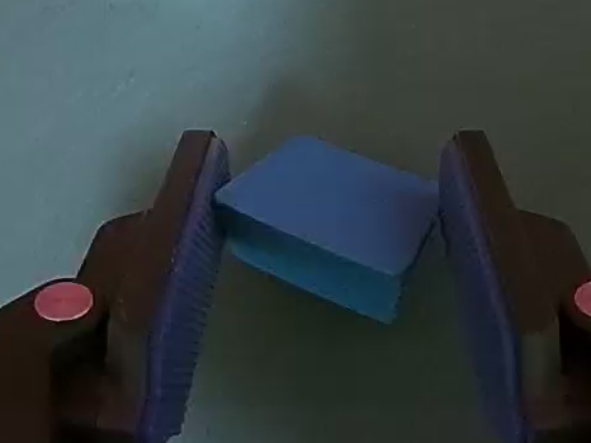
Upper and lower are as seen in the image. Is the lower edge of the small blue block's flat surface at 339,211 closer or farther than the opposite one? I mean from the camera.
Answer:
closer
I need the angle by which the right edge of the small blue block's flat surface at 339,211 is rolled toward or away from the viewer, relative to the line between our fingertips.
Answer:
7° away
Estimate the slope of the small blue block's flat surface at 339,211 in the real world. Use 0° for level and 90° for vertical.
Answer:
29°
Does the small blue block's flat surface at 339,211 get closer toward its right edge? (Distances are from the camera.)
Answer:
no
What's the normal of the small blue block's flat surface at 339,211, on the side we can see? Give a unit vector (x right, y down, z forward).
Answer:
x=0.11, y=-0.74, z=-0.66
